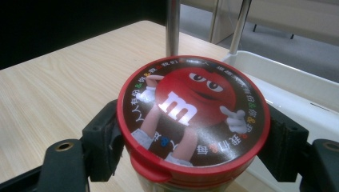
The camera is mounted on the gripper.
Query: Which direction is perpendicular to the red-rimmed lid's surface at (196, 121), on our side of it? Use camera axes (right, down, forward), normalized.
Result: x=0.05, y=-0.67, z=-0.74
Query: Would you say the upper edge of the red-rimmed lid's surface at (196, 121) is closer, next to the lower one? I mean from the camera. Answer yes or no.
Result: no
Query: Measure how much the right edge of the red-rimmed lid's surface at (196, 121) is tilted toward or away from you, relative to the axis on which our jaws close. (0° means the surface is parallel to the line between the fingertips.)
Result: away from me by 2°
